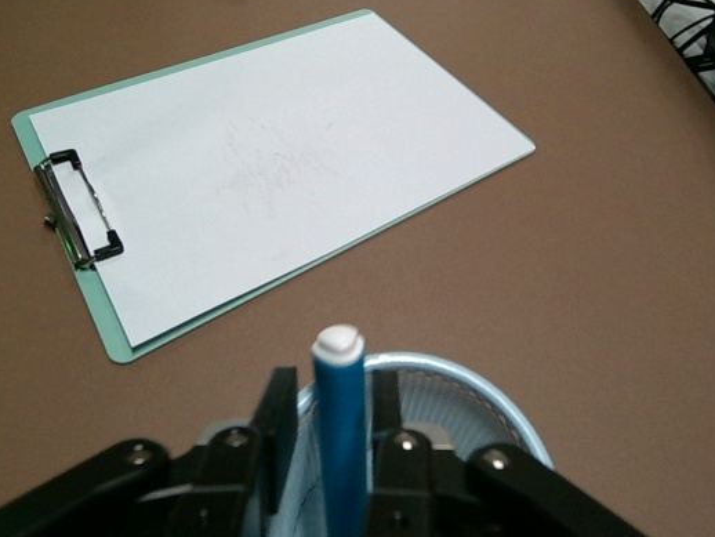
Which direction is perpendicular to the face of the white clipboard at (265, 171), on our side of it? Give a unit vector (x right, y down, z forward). (0.06, -0.56, -0.82)
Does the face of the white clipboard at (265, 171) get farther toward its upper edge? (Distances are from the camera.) Yes
